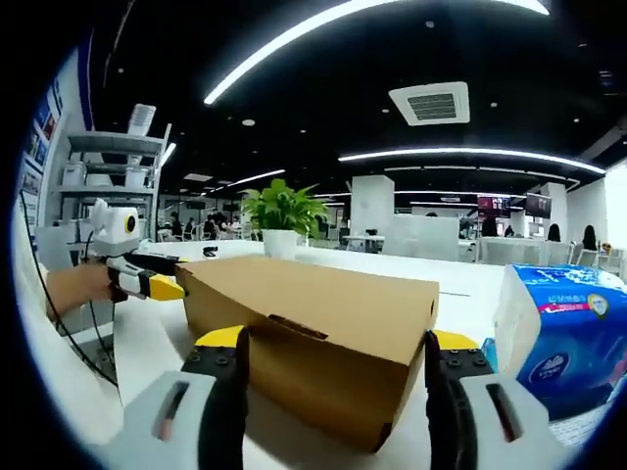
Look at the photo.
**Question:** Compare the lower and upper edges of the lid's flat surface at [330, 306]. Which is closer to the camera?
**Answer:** The lower edge

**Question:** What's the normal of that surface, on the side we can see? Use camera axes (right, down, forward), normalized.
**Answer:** [0.02, -1.00, -0.06]

